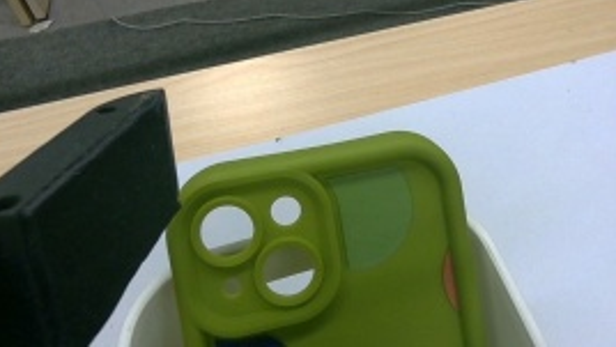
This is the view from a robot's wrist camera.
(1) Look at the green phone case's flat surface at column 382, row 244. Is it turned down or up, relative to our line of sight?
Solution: Down.
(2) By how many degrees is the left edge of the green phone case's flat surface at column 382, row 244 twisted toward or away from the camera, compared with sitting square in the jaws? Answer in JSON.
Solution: {"direction": "toward", "degrees": 10}
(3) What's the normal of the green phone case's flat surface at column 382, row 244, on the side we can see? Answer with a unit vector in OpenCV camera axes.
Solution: x=0.05, y=0.21, z=-0.98
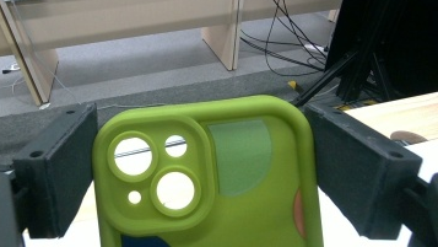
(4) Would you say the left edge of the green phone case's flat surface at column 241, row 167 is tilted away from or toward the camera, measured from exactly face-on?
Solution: Toward.
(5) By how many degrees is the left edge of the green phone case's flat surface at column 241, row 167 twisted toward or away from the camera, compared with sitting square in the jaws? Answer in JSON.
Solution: {"direction": "none", "degrees": 0}
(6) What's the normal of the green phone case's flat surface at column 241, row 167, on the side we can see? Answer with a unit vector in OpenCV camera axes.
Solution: x=0.16, y=0.13, z=-0.98
